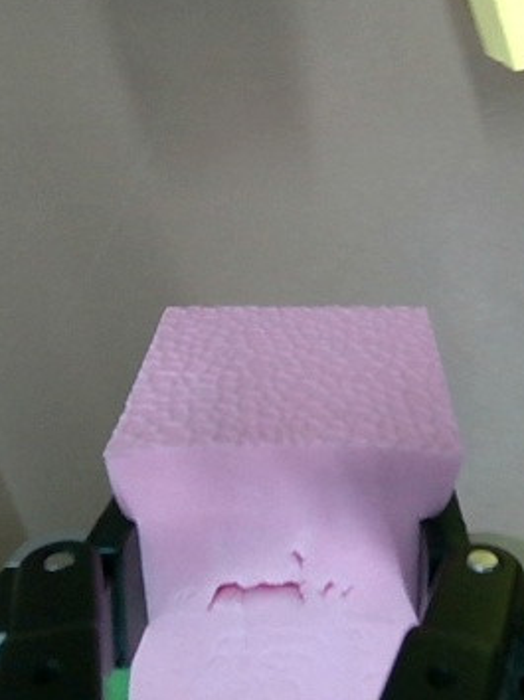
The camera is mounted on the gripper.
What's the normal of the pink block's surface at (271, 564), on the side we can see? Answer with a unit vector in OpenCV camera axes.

(-0.05, 0.44, -0.90)

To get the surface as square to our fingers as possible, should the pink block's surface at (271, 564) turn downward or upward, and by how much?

Turn it 12 deg upward.

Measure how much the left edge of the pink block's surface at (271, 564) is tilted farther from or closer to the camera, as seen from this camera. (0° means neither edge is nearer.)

2 deg farther from the camera.

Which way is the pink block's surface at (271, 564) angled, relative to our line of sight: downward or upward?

Downward.

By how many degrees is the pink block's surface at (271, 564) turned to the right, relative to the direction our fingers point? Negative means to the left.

3

